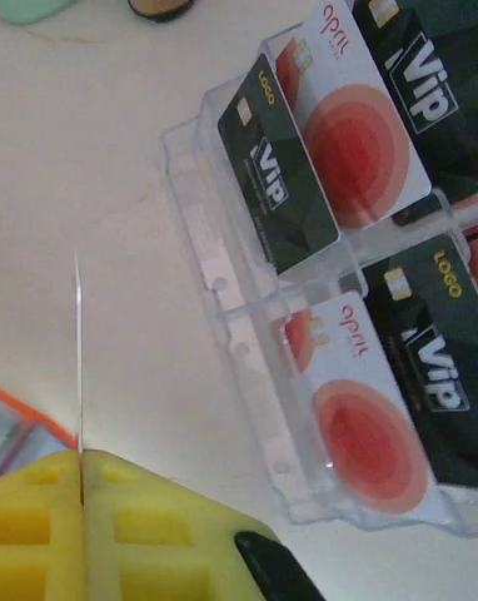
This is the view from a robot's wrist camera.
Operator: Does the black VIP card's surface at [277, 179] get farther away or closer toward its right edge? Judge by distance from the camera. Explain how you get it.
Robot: Normal (right, down, forward): (-0.86, 0.21, -0.46)
Result: closer
